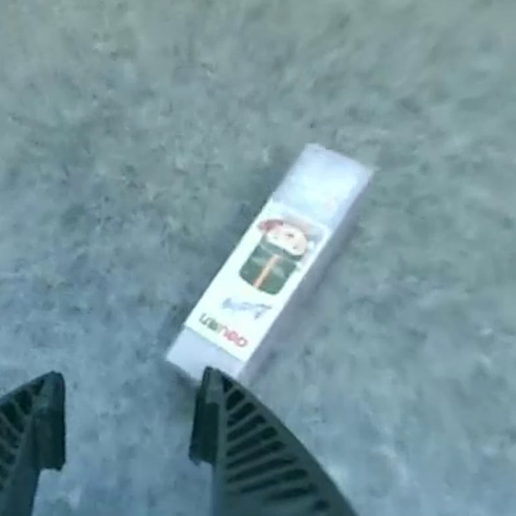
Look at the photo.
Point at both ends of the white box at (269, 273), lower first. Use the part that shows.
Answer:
(196, 382) and (348, 157)
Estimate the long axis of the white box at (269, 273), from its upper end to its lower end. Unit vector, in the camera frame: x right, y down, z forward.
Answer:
x=-0.52, y=0.79, z=-0.31
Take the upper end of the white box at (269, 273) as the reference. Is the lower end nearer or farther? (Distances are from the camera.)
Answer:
Nearer.
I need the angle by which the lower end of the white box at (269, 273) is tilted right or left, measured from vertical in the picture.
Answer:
34° left.
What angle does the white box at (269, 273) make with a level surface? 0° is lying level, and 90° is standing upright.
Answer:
4°.
